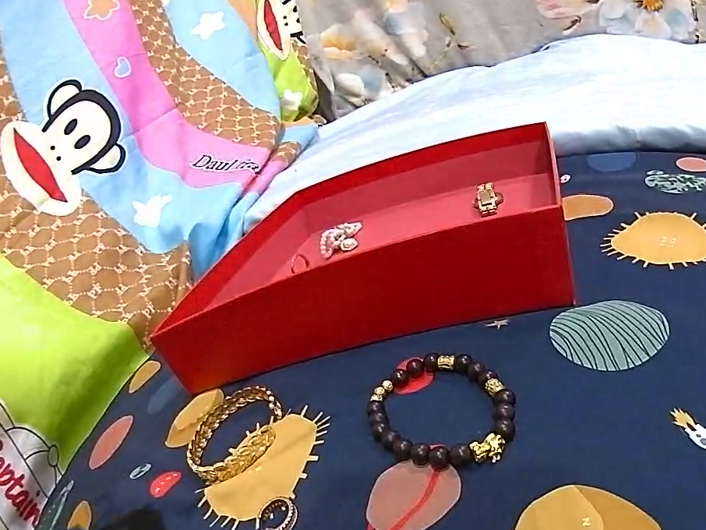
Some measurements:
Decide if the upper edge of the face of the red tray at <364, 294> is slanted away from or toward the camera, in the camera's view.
toward
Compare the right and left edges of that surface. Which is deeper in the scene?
left
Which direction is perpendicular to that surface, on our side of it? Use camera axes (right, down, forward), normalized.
[-0.27, 0.47, -0.84]
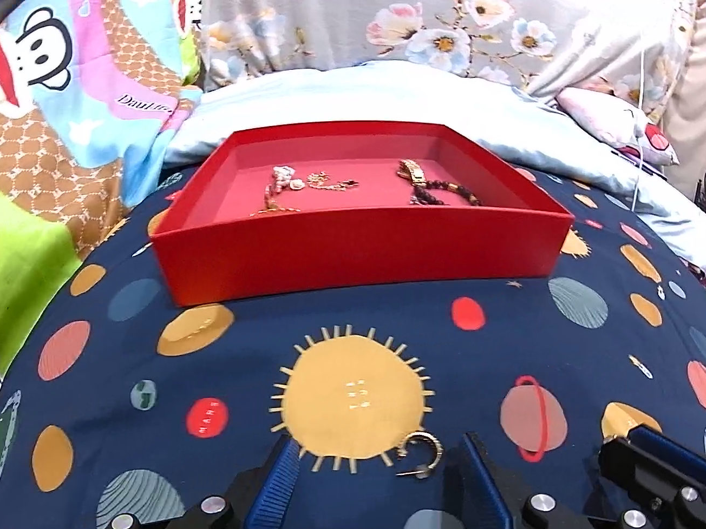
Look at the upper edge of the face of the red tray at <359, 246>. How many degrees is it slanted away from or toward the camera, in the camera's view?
toward by 34°
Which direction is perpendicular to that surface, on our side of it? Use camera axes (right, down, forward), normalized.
[0.13, 0.60, -0.79]
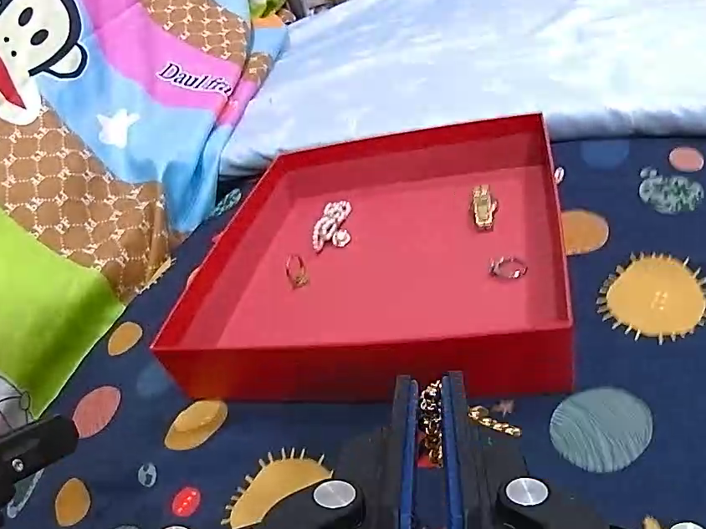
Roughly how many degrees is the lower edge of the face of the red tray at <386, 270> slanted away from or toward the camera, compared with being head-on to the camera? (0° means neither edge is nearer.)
toward by 50°
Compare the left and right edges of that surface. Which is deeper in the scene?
left
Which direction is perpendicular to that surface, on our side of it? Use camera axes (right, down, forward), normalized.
[-0.31, -0.75, -0.59]
